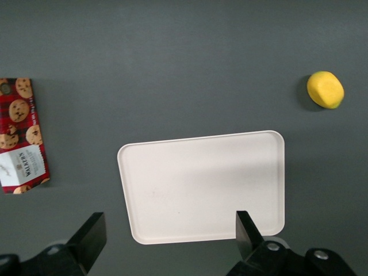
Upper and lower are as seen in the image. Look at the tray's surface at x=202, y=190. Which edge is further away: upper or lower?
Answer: the lower edge
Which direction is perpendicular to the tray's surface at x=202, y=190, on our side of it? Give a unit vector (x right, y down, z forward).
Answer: [-0.05, 0.22, -0.97]
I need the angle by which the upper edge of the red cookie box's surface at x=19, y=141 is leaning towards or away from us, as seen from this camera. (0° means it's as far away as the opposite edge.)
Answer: away from us by 4°
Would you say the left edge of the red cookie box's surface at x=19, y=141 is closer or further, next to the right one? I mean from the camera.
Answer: closer
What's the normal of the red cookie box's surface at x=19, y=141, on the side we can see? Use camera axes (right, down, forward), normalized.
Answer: [0.98, -0.06, -0.20]
